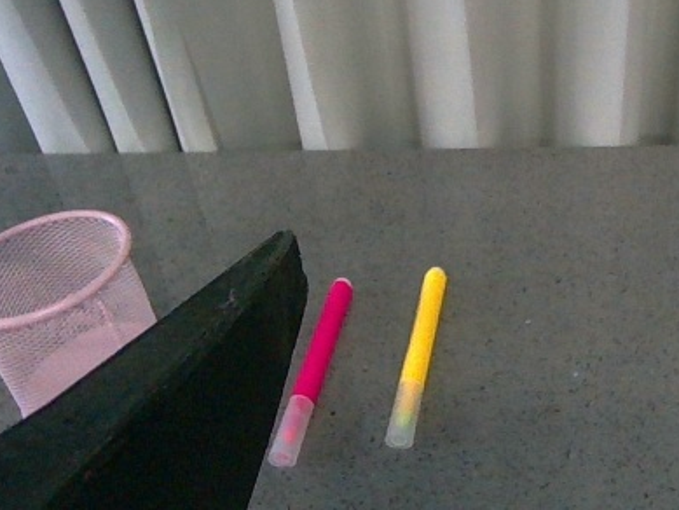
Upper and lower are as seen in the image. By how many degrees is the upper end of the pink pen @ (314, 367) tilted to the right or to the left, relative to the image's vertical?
19 degrees to the right
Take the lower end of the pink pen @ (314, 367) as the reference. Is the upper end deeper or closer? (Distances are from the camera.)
deeper
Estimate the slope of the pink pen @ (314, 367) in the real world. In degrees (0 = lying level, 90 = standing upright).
3 degrees
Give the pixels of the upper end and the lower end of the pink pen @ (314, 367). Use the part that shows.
(345, 278) and (279, 466)
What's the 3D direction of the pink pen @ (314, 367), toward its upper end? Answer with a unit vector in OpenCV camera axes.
(0.24, -0.68, 0.69)
